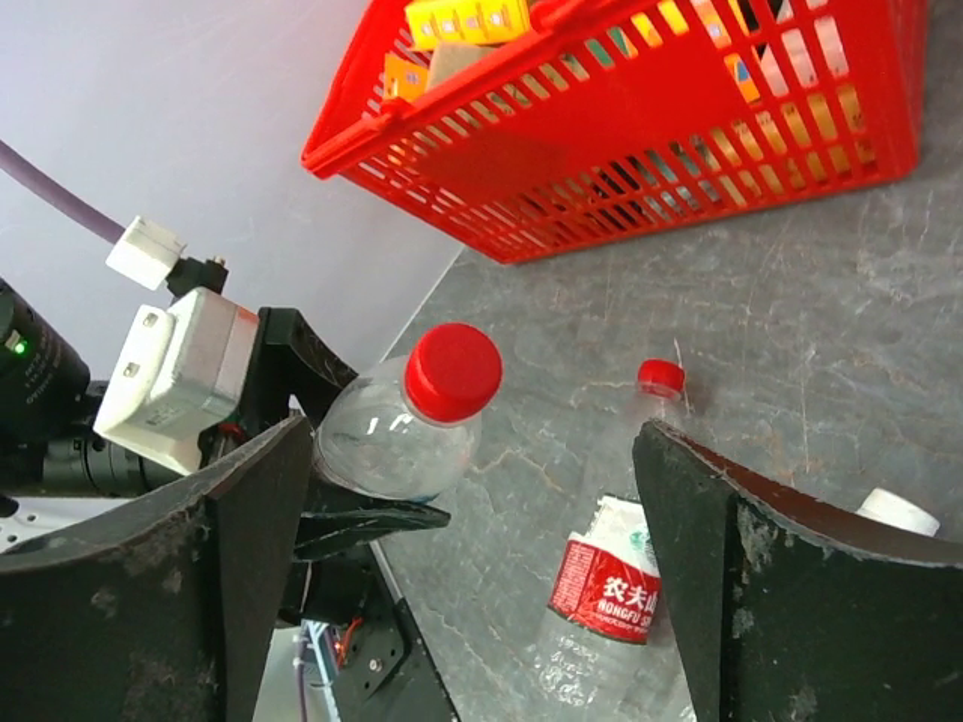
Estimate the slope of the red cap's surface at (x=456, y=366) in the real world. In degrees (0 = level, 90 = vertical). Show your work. Normal (right, down, forward): (0.25, -0.39, -0.89)
Up: (-0.67, -0.41, -0.61)
Result: 58 deg
